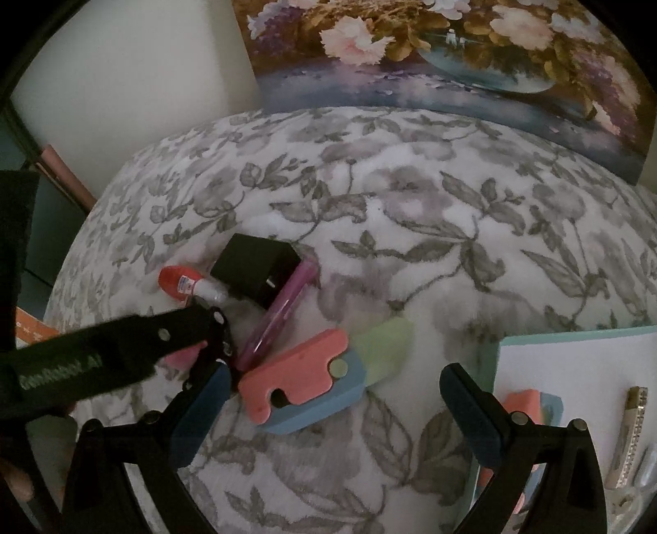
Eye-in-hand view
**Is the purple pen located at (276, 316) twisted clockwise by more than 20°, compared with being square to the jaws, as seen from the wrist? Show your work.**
Ends: upper (313, 260); lower (241, 372)
Axis, lower to upper (right, down, forward): [0.52, -0.80, 0.30]
Fingers: [0.01, -0.17, 0.99]
Result: Yes.

